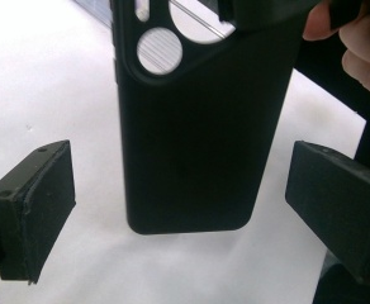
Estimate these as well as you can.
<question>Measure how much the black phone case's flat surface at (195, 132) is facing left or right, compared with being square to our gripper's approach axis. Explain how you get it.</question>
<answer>Normal (right, down, forward): [0.19, 0.55, -0.81]
Fingers: [-0.11, -0.30, 0.95]
Result: right by 5°</answer>
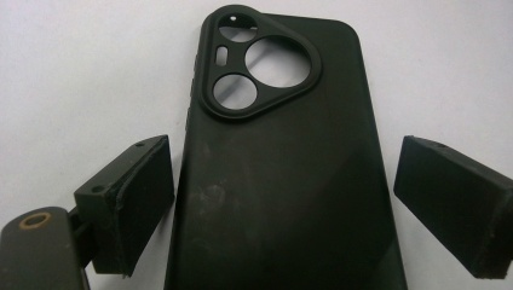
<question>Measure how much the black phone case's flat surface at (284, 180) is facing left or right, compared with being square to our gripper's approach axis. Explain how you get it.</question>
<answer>Normal (right, down, forward): [0.09, -0.40, -0.91]
Fingers: [0.00, -0.30, 0.95]
Result: right by 7°</answer>
